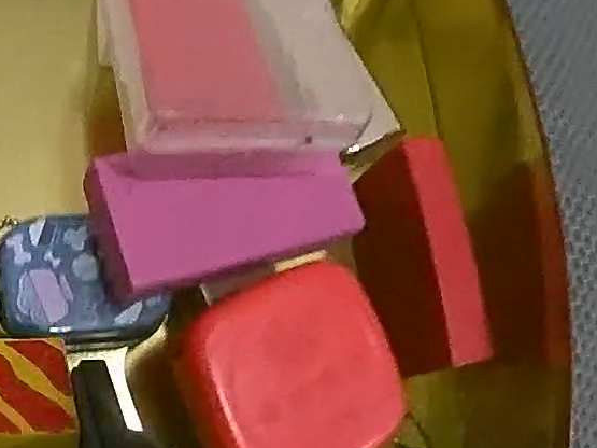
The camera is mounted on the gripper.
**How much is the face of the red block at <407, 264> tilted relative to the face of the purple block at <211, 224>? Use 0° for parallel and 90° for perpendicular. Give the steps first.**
Normal (right, down, forward): (-0.75, 0.02, -0.66)
Other normal: (0.39, -0.45, -0.80)
Result: 77 degrees

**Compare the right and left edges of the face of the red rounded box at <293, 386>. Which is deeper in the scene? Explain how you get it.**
Normal (right, down, forward): (0.38, -0.38, -0.84)
Result: the right edge

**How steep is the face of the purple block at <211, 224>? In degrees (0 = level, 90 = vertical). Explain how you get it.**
Normal (right, down, forward): (0.39, -0.45, -0.80)
Up: (0.38, -0.33, -0.87)
Result: 8 degrees

